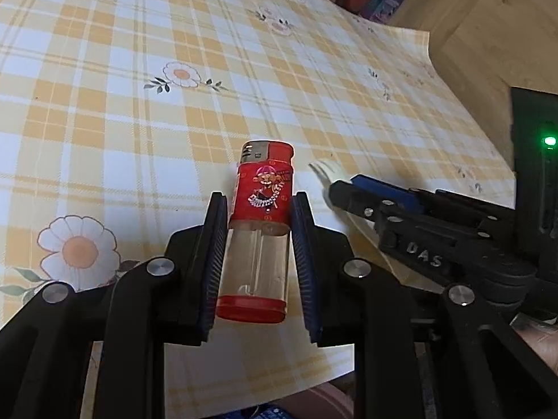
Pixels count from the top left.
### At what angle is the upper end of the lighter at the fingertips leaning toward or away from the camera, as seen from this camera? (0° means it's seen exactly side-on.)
33 deg away

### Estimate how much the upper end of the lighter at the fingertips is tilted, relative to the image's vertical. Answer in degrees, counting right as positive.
6

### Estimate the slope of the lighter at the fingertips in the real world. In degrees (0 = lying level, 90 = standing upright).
3 deg

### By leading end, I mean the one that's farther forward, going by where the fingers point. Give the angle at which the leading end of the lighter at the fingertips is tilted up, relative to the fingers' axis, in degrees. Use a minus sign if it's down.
24

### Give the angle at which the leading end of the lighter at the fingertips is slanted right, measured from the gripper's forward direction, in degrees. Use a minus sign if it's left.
6

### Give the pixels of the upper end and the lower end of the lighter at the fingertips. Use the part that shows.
(x=268, y=139) and (x=250, y=323)

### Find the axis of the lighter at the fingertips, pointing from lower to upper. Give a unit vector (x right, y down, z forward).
[0.04, -0.82, 0.57]

